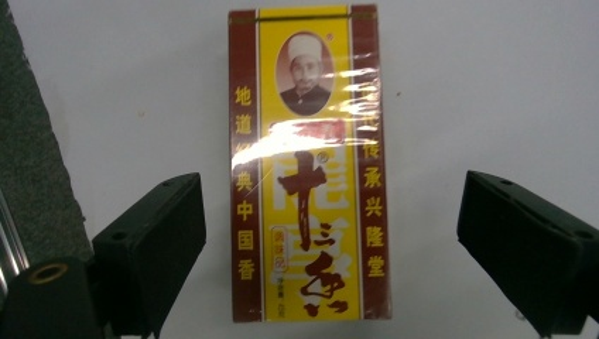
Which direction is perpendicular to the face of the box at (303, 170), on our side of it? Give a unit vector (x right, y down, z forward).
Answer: (-0.03, -0.07, -1.00)
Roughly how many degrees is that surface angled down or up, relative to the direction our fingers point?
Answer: Up by 21°.
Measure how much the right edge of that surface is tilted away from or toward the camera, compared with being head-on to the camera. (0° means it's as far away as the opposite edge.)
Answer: Toward by 1°.
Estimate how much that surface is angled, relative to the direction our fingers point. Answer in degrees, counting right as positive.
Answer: -2
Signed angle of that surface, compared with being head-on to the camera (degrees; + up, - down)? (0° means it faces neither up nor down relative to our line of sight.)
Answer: 4
